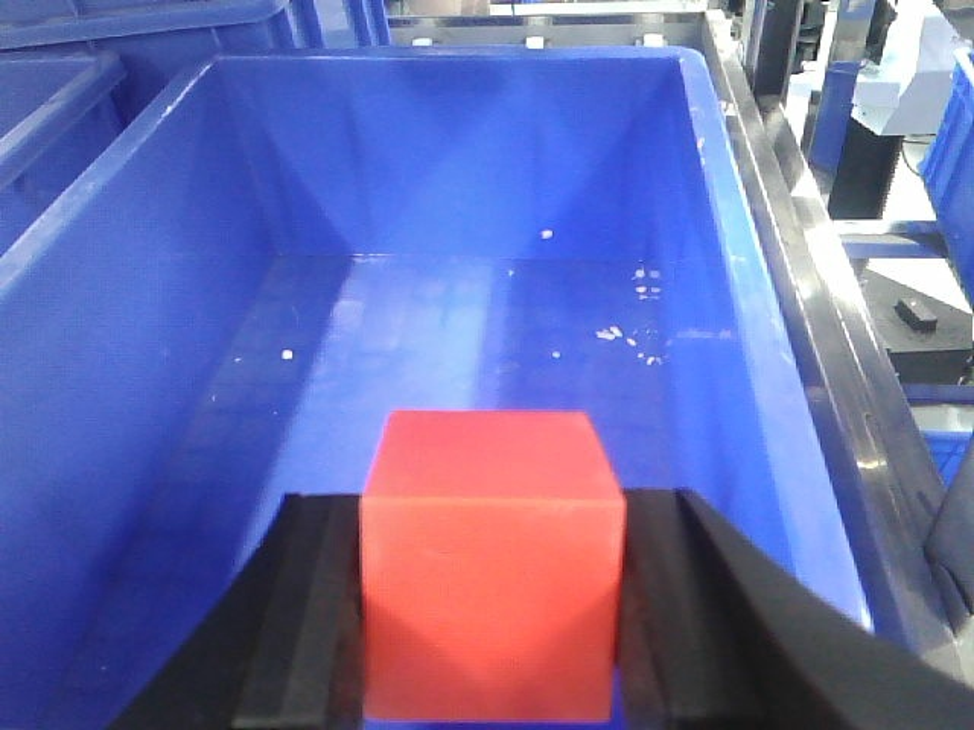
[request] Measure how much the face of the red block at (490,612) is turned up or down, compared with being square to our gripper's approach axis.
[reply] 5 degrees up
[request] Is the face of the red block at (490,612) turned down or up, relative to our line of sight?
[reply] Down
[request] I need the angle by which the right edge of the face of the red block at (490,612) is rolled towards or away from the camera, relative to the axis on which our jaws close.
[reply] 1 degree away from the camera
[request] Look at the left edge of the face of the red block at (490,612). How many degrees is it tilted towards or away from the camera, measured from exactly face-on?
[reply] 2 degrees towards the camera
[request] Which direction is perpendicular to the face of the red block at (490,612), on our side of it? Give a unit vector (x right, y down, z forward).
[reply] [0.02, 0.31, -0.95]
